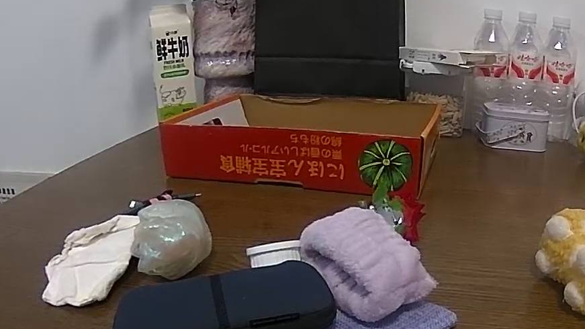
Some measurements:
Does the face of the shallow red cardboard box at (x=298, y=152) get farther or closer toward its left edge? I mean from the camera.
farther

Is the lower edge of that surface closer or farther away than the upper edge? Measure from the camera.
farther away

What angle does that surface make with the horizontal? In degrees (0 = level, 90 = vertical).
88 deg

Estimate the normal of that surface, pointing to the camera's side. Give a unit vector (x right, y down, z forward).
[-0.35, 0.32, -0.88]

